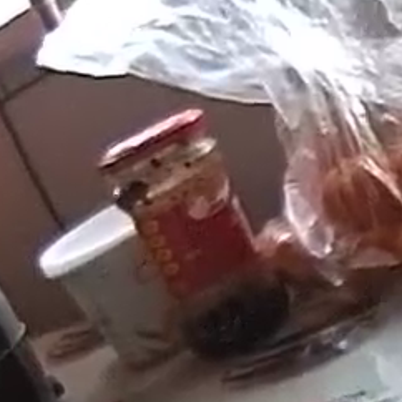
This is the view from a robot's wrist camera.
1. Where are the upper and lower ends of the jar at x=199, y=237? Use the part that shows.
x=153, y=124 and x=247, y=350
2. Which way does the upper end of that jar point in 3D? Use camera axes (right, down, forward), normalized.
x=-0.39, y=-0.90, z=-0.18
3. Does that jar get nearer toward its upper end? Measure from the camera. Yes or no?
Yes.
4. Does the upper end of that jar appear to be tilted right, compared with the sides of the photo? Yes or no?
No.
